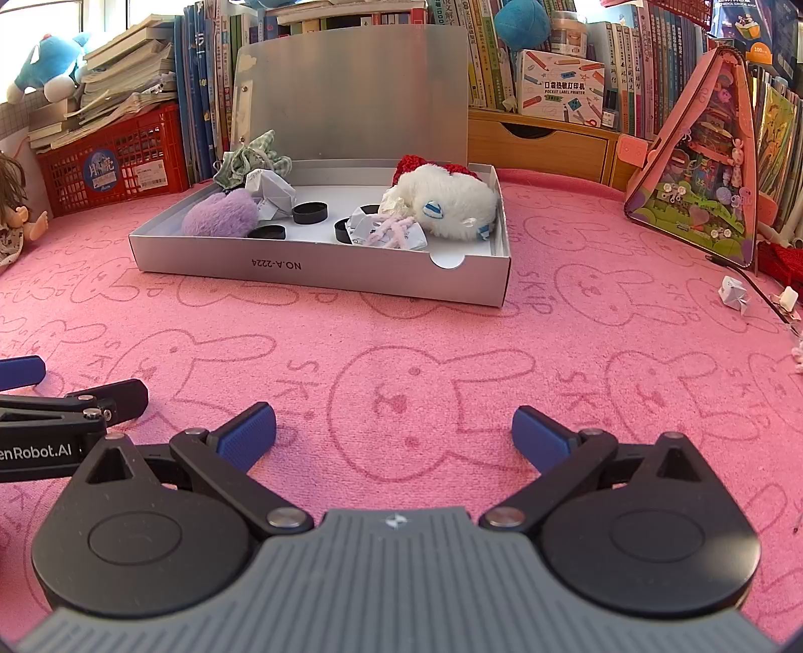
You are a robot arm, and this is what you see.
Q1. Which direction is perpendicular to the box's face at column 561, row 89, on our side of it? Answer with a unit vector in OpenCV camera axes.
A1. [-0.13, 0.59, -0.80]

